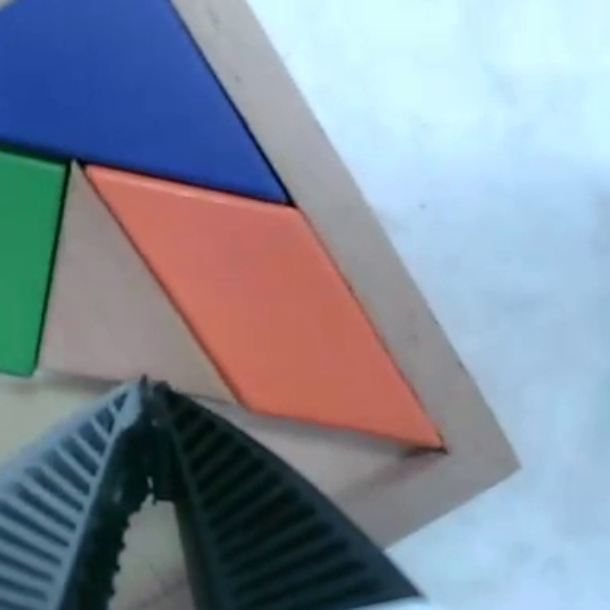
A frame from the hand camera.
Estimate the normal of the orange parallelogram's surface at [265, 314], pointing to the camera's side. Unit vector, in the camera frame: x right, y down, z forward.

(0.21, 0.24, -0.95)

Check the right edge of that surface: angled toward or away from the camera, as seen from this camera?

Away from the camera.

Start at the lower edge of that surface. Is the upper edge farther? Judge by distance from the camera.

No.

